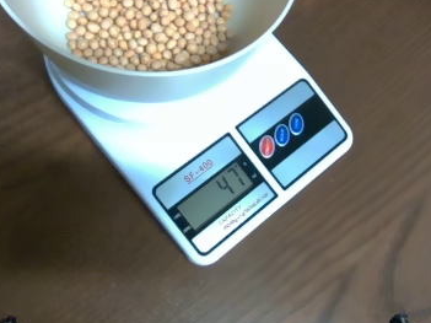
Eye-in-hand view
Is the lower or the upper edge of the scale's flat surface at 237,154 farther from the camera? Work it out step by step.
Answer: Normal (right, down, forward): [0.24, -0.24, -0.94]
Result: upper
